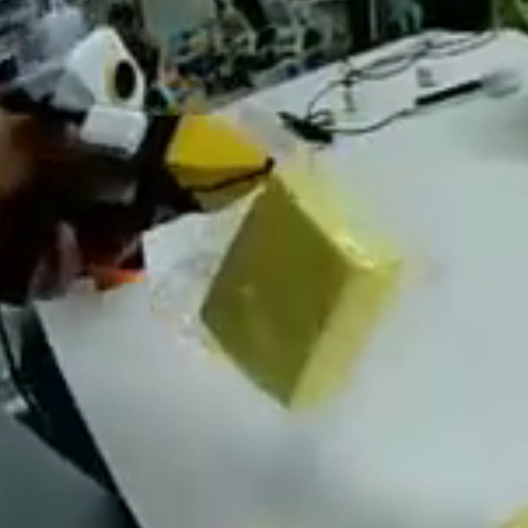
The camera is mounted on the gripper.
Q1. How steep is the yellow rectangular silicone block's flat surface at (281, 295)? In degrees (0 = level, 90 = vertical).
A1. 61°

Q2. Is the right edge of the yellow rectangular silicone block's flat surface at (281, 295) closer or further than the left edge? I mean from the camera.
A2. closer

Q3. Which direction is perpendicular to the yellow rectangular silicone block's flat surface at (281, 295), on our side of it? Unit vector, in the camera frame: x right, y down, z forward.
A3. (-0.71, 0.00, -0.70)

